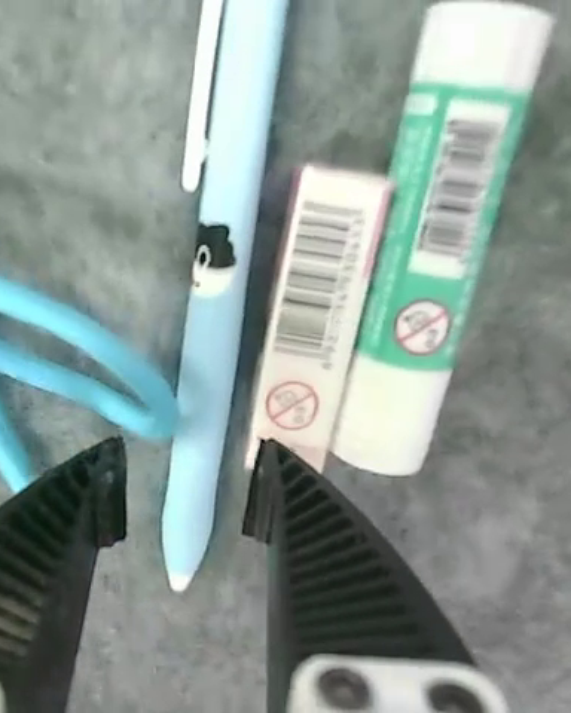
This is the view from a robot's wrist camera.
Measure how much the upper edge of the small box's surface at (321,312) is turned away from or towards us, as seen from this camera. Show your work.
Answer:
Normal (right, down, forward): x=0.00, y=0.34, z=-0.94
Result: 16° towards.
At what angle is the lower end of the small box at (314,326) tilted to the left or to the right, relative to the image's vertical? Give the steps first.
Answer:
Ends: lower (283,475); upper (347,170)
Result: 12° left.
